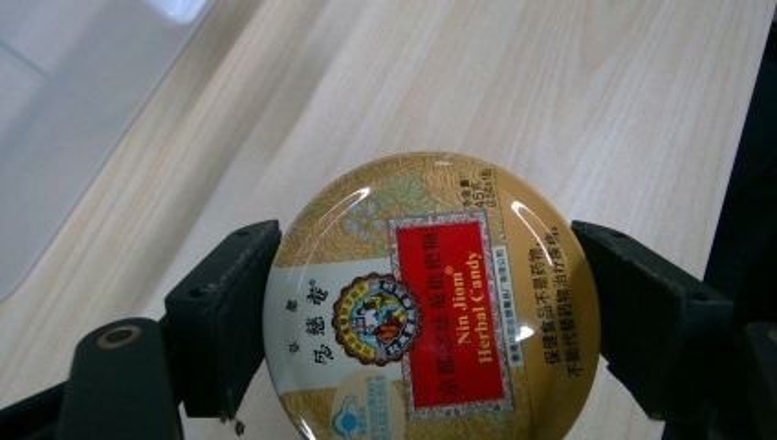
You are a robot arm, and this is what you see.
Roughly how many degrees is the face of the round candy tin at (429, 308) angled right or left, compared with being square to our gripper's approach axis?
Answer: 0 deg
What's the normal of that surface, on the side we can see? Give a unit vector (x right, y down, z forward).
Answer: [0.00, -0.15, -0.99]
